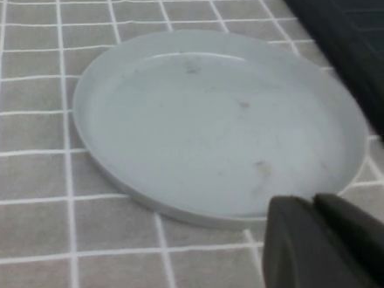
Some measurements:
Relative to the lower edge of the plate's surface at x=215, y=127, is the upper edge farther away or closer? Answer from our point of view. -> Farther away
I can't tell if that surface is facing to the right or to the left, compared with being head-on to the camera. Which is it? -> Right
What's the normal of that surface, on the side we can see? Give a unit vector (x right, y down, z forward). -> [0.14, -0.72, -0.68]
